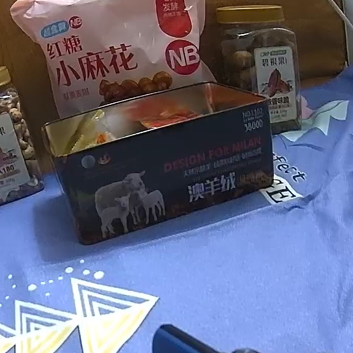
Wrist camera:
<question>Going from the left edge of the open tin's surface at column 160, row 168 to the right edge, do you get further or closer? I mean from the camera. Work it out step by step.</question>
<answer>Normal (right, down, forward): [0.40, 0.33, -0.86]
Result: further</answer>
